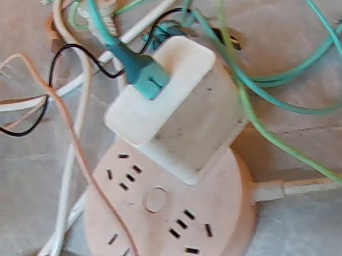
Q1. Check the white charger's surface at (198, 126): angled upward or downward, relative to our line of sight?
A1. Down.

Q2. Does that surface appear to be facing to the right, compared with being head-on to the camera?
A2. Yes.

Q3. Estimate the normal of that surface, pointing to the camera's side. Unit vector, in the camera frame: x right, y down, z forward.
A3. x=0.62, y=0.45, z=-0.64

